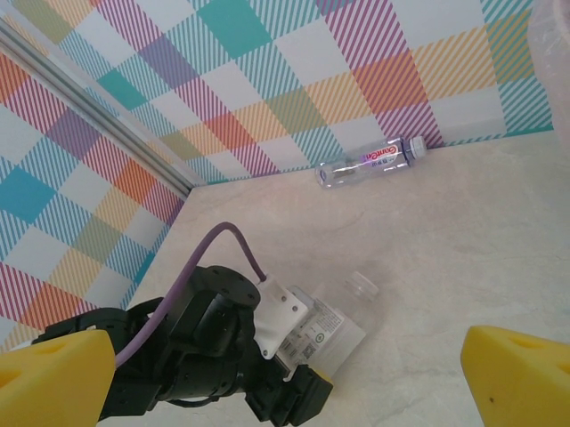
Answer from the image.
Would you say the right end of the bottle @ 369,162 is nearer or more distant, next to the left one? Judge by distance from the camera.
nearer
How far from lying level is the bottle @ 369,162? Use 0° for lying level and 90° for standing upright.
10°
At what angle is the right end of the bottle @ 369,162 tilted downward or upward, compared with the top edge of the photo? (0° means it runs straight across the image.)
up by 18°
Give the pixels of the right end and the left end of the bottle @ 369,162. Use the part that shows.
425,144 and 317,179
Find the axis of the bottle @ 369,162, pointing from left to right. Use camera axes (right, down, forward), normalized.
[0.68, -0.18, -0.71]
